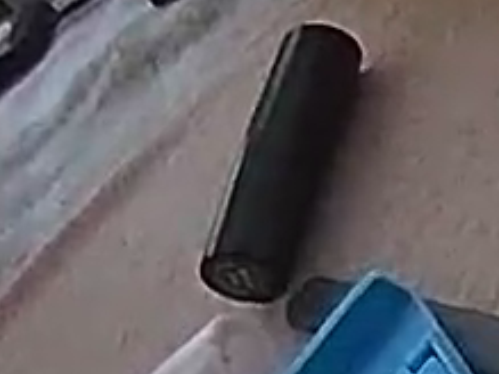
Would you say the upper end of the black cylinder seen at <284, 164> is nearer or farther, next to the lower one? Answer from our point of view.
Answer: Farther
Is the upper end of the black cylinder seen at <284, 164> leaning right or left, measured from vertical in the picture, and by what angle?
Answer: Right by 18 degrees
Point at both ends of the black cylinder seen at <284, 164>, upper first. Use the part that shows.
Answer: <334, 26> and <241, 305>
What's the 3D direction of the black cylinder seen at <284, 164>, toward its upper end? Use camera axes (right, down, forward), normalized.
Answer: x=0.25, y=-0.82, z=0.52
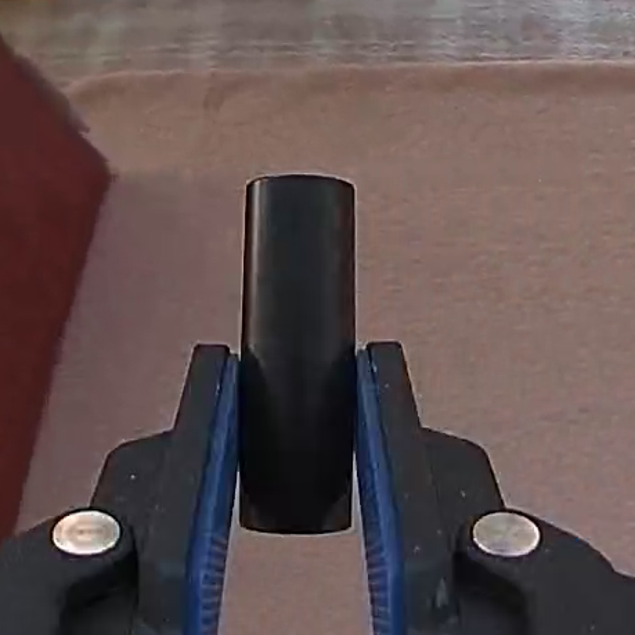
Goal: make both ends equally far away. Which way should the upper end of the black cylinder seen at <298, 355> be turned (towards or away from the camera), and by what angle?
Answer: Turn it towards the camera by 7 degrees
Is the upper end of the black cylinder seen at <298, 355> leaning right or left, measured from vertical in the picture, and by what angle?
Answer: 0 degrees
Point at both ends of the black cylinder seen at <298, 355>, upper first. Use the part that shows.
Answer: <297, 175> and <298, 533>
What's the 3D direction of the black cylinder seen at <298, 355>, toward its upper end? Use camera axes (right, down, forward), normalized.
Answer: x=-0.01, y=-0.99, z=0.15
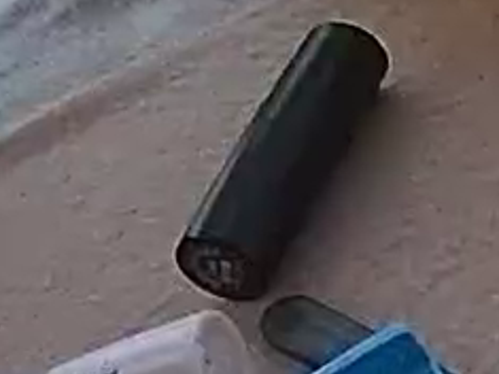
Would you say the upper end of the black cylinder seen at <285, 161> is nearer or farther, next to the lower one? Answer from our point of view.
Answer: Farther
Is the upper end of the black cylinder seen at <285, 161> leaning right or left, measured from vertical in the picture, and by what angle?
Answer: Right by 28 degrees
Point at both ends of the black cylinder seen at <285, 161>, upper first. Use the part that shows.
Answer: <361, 26> and <216, 299>
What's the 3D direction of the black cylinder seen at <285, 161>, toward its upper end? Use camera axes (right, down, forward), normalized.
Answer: x=0.37, y=-0.75, z=0.54
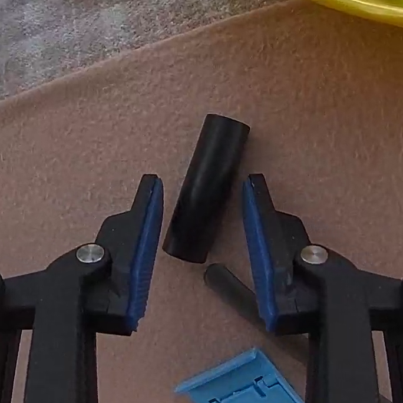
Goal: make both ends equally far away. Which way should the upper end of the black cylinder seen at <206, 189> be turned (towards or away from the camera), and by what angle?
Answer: Turn it away from the camera by 5 degrees
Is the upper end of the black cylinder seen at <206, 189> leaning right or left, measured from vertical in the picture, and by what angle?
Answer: Right by 18 degrees
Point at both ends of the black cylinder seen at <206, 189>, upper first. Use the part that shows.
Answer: <229, 118> and <182, 260>
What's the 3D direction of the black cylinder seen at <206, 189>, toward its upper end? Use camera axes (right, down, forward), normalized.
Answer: x=0.31, y=-0.94, z=-0.11
